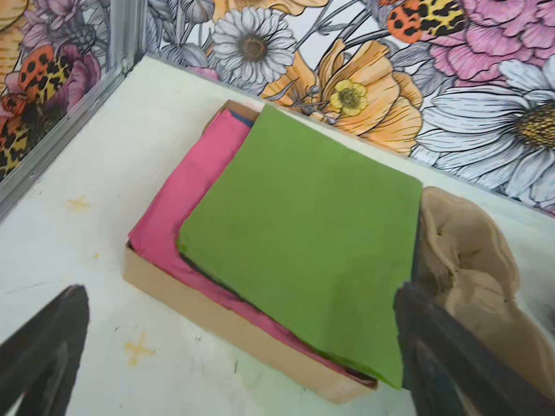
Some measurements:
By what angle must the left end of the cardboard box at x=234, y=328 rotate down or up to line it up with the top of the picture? Turn it down by 31°.
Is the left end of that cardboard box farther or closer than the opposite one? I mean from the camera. Closer.
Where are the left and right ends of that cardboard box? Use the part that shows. x=118, y=260 and x=372, y=411
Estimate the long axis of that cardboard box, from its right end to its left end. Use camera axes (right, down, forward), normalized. [-0.89, -0.44, -0.10]
